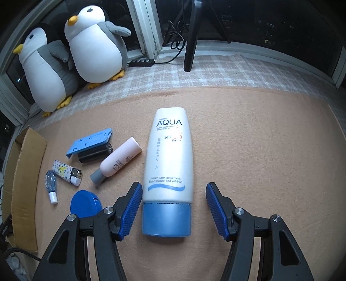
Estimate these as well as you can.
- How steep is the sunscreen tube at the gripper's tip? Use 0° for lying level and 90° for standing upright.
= 0°
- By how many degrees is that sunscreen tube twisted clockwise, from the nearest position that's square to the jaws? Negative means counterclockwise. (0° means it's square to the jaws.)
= 2
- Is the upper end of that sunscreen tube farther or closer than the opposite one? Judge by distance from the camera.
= farther
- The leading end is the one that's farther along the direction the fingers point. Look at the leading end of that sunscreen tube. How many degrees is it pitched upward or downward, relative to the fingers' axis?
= upward by 48°
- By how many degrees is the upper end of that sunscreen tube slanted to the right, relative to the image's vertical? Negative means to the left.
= 2
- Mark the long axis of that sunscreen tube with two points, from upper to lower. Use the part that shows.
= (170,106) and (165,237)
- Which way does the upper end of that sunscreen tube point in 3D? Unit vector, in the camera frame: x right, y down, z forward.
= (0.03, -0.86, 0.52)
